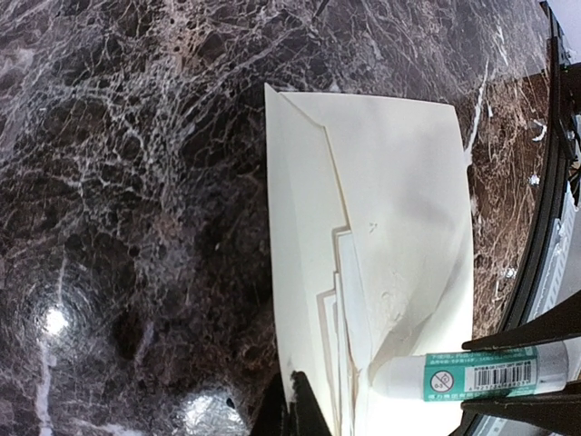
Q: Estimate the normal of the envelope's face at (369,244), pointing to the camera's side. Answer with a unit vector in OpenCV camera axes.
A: [0.42, -0.02, -0.91]
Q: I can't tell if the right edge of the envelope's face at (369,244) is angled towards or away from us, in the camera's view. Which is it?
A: Away
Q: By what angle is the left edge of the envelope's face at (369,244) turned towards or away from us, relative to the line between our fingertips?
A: 24° towards
